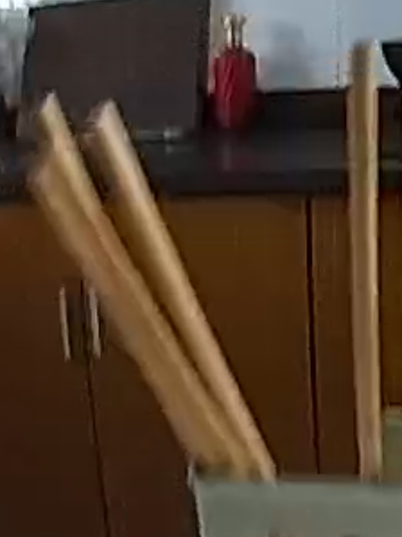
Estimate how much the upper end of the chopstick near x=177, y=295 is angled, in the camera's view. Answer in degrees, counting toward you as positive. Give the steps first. Ends: upper x=94, y=106; lower x=267, y=482
Axis, lower to upper (right, down, forward): x=-0.39, y=-0.85, z=-0.35
Result: 22
